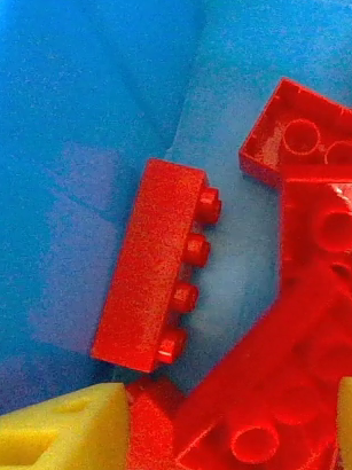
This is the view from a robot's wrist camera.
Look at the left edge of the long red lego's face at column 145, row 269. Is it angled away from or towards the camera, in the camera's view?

away

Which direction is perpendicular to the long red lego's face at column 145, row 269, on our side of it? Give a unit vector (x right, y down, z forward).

x=-0.12, y=-0.16, z=-0.98

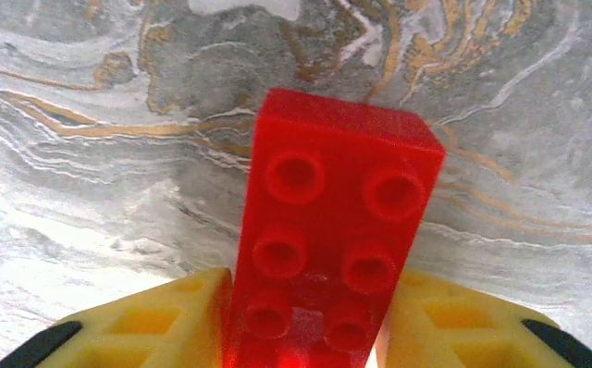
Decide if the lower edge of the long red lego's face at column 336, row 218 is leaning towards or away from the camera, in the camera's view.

away

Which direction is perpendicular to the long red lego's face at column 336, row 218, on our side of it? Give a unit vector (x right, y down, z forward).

x=-0.07, y=0.49, z=-0.87

